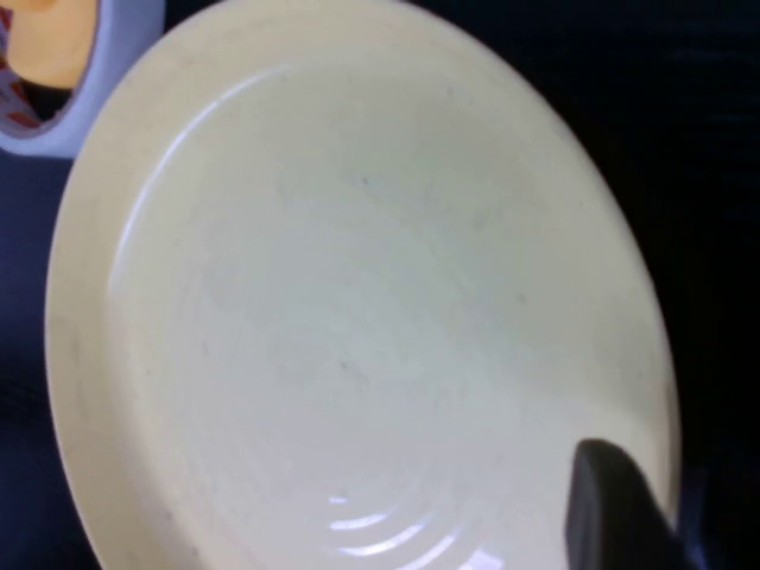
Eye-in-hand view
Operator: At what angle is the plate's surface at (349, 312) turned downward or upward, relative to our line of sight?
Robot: Down by 7 degrees.
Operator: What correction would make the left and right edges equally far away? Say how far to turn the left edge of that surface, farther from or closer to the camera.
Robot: Turn it closer to the camera by 35 degrees.
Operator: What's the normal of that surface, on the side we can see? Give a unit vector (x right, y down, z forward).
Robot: (-0.54, 0.07, -0.84)
